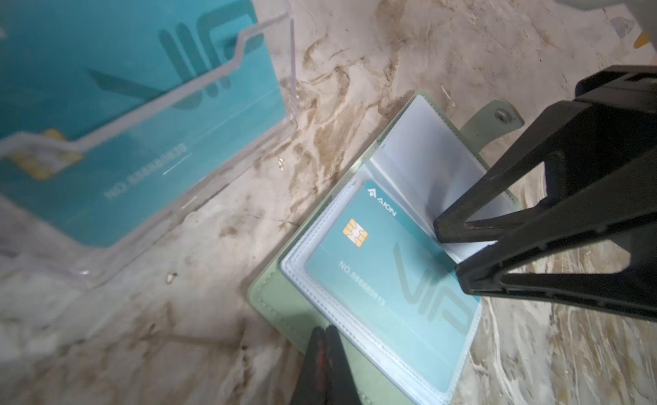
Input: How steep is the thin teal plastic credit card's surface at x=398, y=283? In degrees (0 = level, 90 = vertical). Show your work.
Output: Normal (right, down, forward): x=0.36, y=-0.28, z=-0.89
Up: x=0.37, y=-0.28, z=-0.89
Result: 1 degree
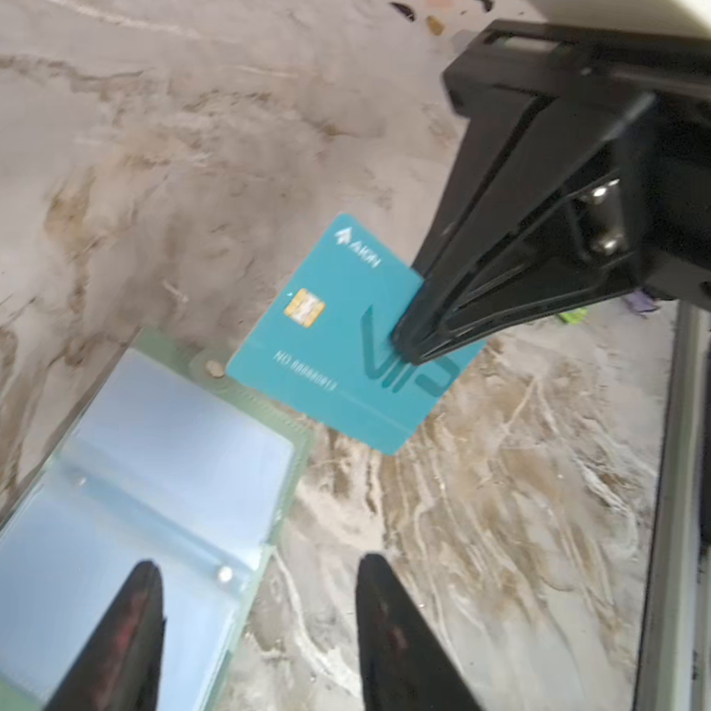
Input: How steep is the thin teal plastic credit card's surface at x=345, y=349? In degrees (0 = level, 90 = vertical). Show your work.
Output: Normal (right, down, forward): x=0.50, y=0.53, z=-0.69
Up: x=0.48, y=-0.47, z=-0.74
Result: 60 degrees
